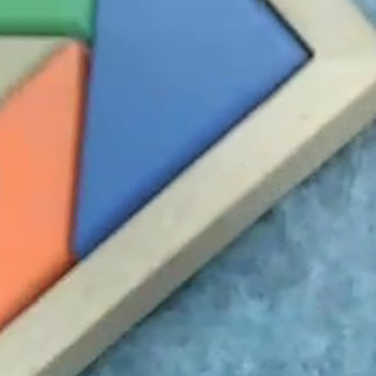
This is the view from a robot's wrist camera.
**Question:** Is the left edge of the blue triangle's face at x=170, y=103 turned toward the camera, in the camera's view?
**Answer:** no

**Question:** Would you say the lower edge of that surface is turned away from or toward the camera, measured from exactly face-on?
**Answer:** toward

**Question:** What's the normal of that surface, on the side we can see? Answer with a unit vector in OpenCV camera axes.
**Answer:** (-0.39, -0.30, -0.87)

